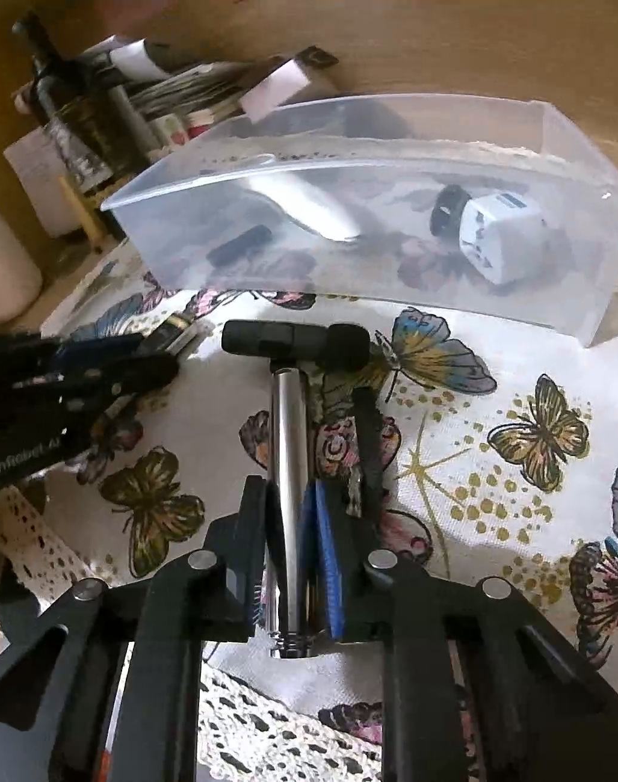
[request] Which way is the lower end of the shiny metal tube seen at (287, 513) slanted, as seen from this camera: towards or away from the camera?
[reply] Towards
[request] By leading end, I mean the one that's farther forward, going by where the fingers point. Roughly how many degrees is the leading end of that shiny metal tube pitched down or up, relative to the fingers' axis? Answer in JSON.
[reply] {"direction": "up", "degrees": 41}
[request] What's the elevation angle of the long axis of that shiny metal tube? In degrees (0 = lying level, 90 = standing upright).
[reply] 1 degree
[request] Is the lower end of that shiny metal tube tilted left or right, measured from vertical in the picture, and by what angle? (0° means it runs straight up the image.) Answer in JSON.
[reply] {"direction": "none", "degrees": 0}
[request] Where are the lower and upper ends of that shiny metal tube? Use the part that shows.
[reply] (286, 657) and (288, 367)
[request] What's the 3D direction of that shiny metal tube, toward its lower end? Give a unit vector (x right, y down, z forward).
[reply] (0.03, 0.81, -0.58)
